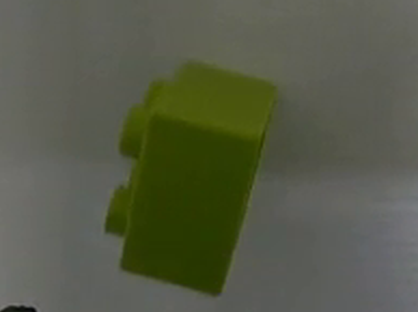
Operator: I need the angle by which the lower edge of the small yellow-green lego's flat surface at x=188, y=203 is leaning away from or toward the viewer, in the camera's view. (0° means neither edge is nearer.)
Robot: away from the viewer by 25°
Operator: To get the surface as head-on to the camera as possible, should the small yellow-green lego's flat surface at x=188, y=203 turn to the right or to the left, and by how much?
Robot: turn it to the right by 11°
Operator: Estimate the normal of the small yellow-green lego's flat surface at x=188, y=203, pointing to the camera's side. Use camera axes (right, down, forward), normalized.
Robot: x=-0.16, y=0.36, z=-0.92
